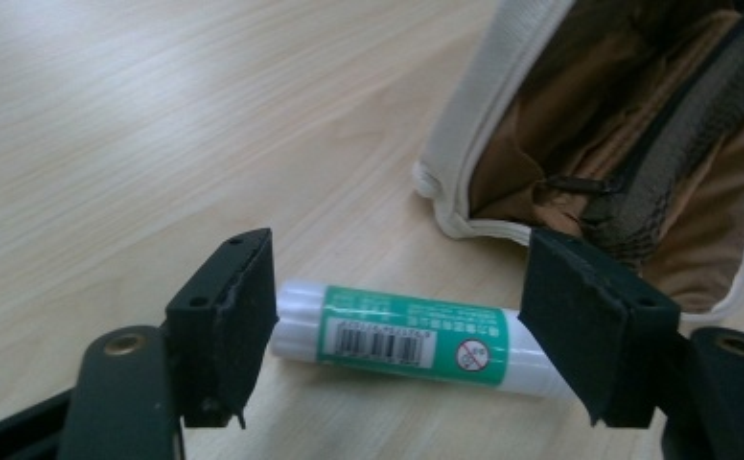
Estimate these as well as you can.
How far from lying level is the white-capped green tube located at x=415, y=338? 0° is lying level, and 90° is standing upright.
0 degrees
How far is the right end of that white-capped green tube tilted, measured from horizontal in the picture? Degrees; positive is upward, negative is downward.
-10
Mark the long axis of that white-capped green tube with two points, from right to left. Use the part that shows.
x=574, y=366 and x=274, y=313
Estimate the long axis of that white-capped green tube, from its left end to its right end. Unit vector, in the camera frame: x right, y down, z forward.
x=0.99, y=0.17, z=0.01
